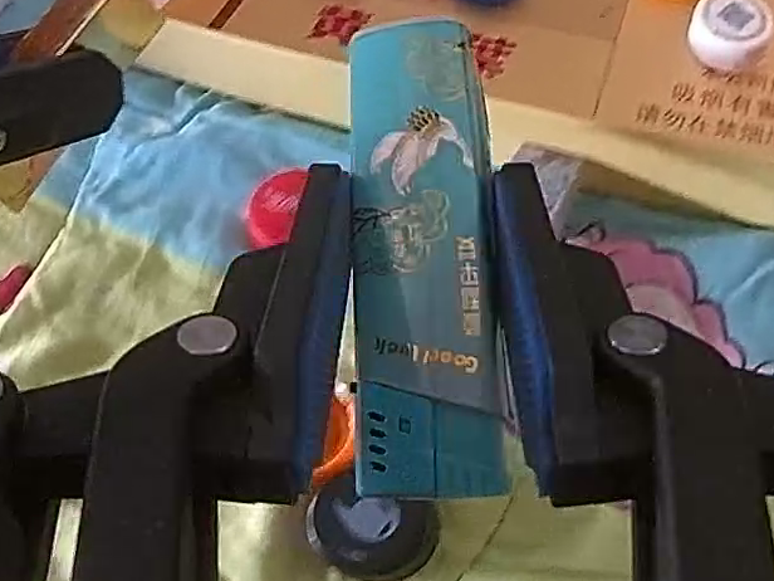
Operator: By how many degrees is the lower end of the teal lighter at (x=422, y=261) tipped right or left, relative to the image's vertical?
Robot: Right by 2 degrees.
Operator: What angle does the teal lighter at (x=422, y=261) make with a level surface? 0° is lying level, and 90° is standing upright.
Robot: 15 degrees.
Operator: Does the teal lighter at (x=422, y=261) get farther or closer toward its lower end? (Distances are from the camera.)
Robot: Closer.
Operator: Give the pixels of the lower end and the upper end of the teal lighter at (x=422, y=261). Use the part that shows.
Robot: (x=431, y=499) and (x=414, y=20)
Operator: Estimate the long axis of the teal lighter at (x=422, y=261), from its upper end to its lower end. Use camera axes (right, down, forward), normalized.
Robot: [0.01, 0.98, -0.22]
